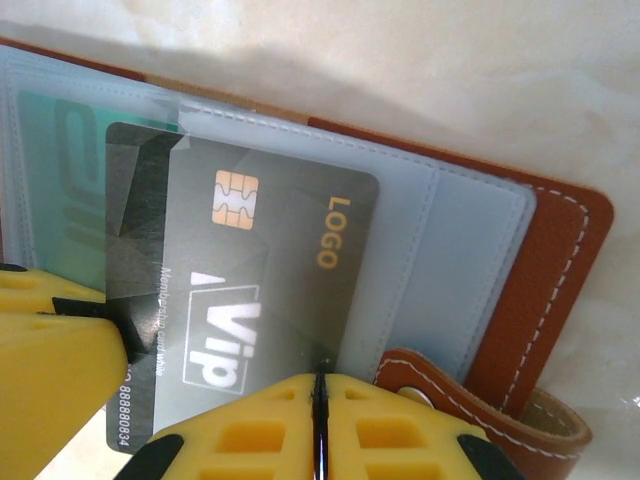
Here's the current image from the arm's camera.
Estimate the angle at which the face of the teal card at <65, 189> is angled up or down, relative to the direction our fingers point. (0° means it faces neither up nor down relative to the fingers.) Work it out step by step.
Normal (right, down, forward): x=-0.34, y=0.23, z=-0.91
Fingers: x=0.00, y=-0.43, z=0.91
Result: up by 11 degrees
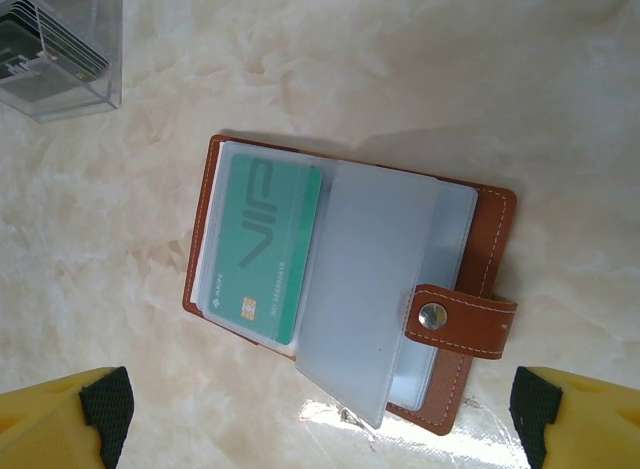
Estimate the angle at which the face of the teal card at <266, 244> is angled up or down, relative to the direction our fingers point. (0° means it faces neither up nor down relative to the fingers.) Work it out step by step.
Normal (right, down, forward): x=-0.51, y=0.02, z=-0.86
Fingers: x=0.00, y=-0.43, z=0.90
Result: up by 24 degrees
